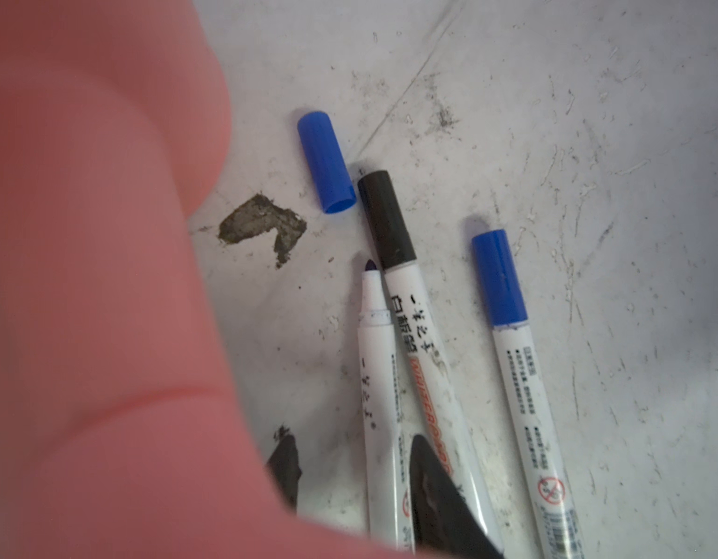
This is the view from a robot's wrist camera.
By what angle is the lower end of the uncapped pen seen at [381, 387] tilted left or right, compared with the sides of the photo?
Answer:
4 deg right
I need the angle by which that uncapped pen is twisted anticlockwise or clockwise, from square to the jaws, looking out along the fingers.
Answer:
5 deg anticlockwise
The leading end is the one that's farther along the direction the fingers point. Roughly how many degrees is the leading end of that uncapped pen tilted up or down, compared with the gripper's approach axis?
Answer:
60 deg up
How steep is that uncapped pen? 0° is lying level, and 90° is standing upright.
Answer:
4 deg
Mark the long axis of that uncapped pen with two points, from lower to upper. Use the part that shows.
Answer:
[392, 550] and [371, 260]
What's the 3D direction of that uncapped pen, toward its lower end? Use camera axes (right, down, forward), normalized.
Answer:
(0.08, 1.00, -0.04)
